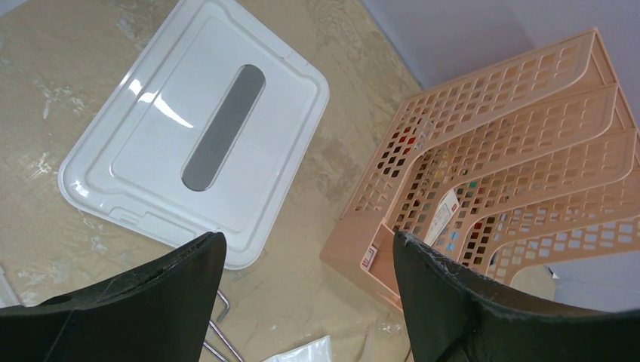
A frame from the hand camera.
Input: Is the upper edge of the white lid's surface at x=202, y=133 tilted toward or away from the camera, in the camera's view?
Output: away from the camera
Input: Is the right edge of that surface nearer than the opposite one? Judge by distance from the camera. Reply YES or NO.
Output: NO
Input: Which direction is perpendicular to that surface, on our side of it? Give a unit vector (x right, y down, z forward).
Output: [0.54, -0.10, -0.84]
